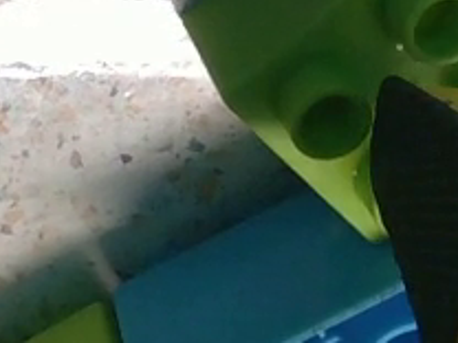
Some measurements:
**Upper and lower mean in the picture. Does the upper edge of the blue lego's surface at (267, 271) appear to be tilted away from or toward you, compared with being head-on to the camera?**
away from me

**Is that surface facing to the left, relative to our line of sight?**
yes

